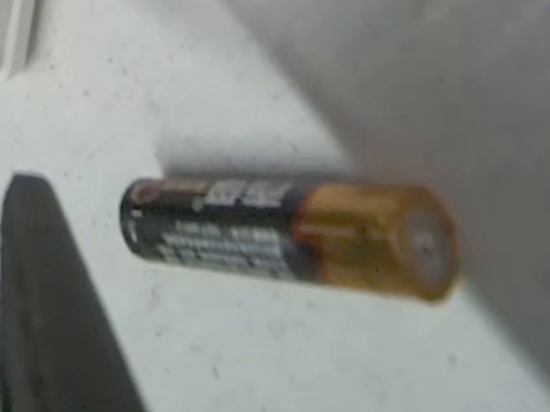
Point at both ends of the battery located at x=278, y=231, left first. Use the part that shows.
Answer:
x=119, y=209 and x=458, y=255
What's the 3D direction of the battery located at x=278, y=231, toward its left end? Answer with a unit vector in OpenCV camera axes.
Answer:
(-0.79, -0.01, 0.62)
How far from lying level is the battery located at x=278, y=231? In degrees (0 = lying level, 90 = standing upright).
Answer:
1°
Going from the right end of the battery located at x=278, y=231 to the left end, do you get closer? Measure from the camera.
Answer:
no
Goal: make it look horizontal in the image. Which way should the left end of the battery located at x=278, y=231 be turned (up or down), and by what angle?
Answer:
turn it 8° down
